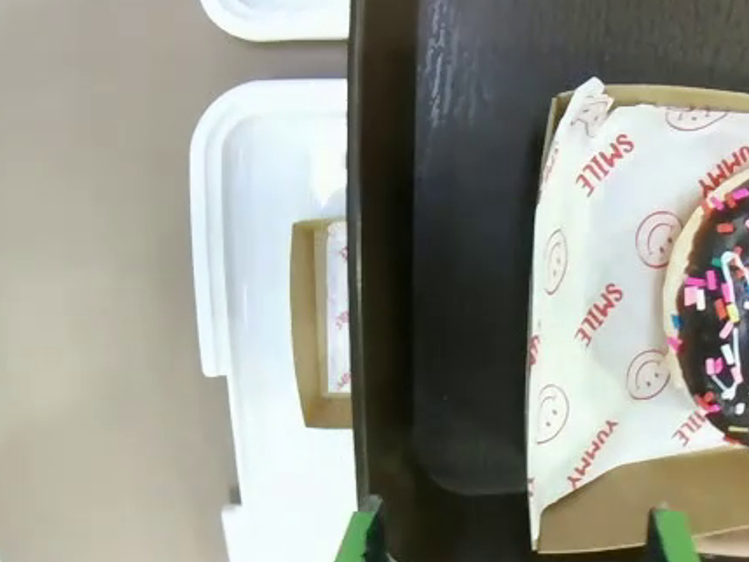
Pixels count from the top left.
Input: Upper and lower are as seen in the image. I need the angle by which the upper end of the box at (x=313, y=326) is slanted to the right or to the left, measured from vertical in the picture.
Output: left by 5°
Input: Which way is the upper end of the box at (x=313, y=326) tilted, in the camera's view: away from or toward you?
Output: toward
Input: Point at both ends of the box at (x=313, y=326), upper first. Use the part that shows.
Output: (x=306, y=222) and (x=323, y=430)
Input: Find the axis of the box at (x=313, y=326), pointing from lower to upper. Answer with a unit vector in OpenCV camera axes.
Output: (-0.04, -0.97, -0.23)
